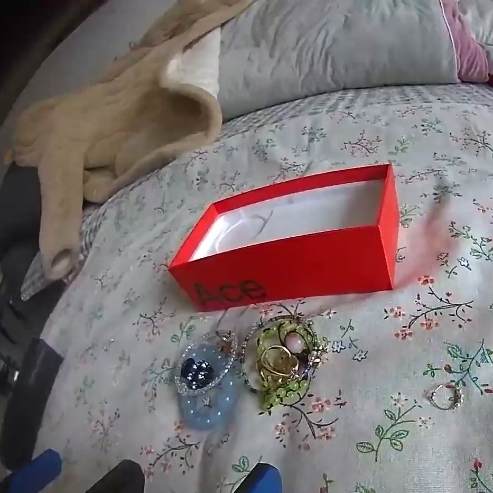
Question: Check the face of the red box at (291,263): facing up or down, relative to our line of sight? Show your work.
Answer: Normal (right, down, forward): (-0.34, 0.65, -0.68)
Result: Down.

